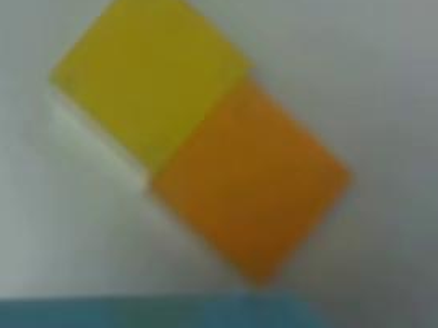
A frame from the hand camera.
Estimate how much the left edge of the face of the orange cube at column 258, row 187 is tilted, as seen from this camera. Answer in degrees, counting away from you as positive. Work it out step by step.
Normal (right, down, forward): (0.35, 0.13, -0.93)
Result: -23

